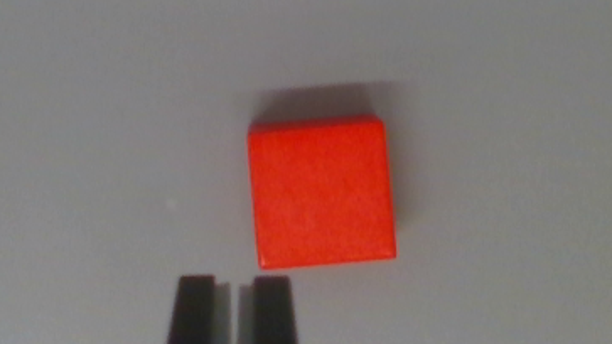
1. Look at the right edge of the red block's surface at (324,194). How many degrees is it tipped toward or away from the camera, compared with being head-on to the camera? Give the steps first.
Normal (right, down, forward): (0.08, 0.12, -0.99)
Result: 6 deg away
